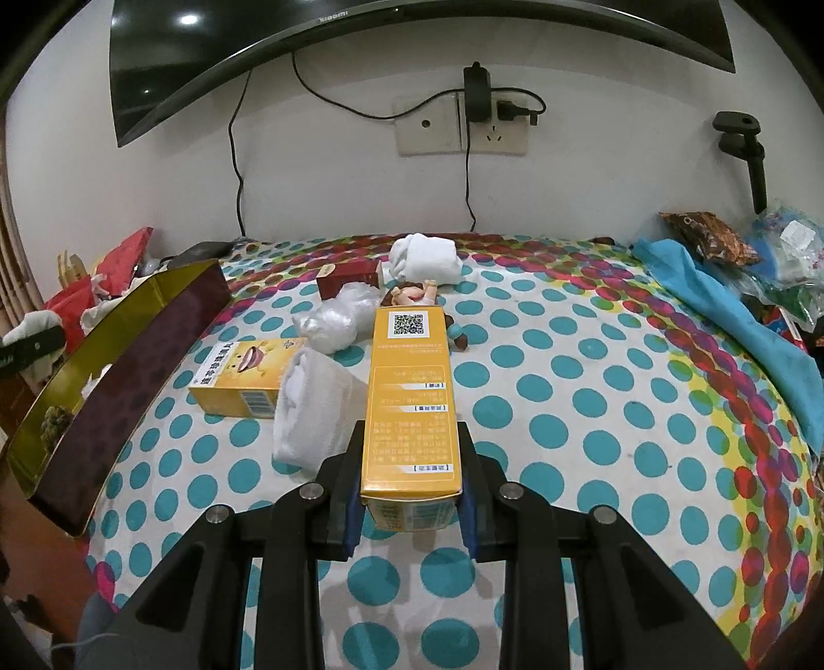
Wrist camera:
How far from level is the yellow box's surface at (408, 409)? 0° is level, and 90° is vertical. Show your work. Normal (right, down, forward): [-0.06, -0.72, -0.69]
Up: [-0.10, -0.79, -0.60]
Result: 7 degrees.
